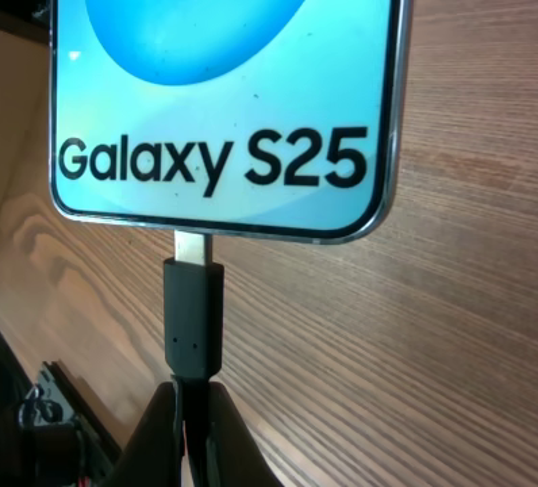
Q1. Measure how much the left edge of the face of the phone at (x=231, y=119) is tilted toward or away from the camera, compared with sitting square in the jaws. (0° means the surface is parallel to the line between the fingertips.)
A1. away from the camera by 30 deg

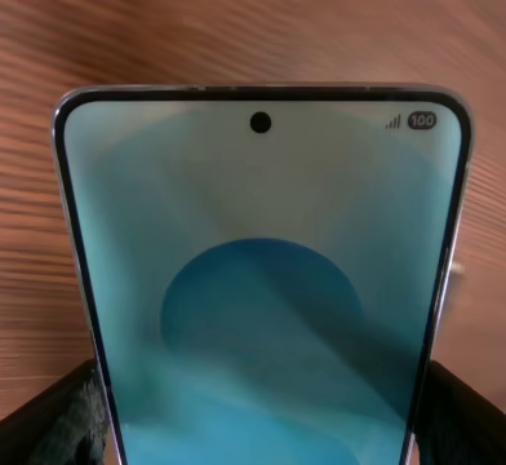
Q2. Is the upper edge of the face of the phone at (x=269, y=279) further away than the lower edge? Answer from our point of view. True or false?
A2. false

